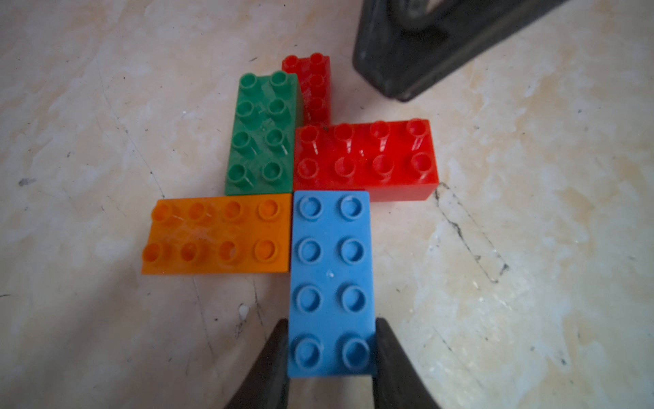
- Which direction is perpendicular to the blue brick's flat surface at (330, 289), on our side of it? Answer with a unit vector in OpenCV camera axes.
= [0.00, -0.30, -0.95]
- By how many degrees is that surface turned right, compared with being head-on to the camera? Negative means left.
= 1
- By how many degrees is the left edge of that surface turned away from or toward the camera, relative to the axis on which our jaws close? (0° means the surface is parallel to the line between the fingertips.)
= 1 degree toward the camera
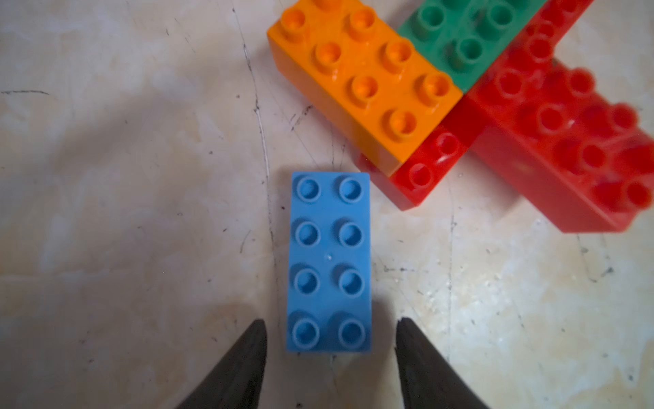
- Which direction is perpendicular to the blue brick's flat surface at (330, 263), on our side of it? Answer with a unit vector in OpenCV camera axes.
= [-0.05, -0.16, -0.99]
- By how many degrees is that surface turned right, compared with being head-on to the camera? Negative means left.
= -2
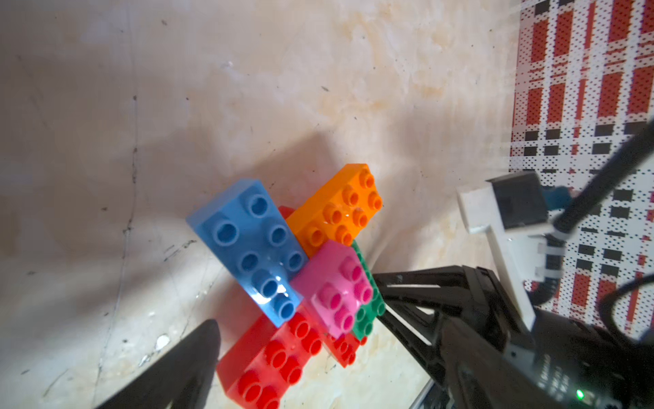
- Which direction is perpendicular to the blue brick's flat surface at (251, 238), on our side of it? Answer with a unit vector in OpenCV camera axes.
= [0.61, 0.10, -0.79]
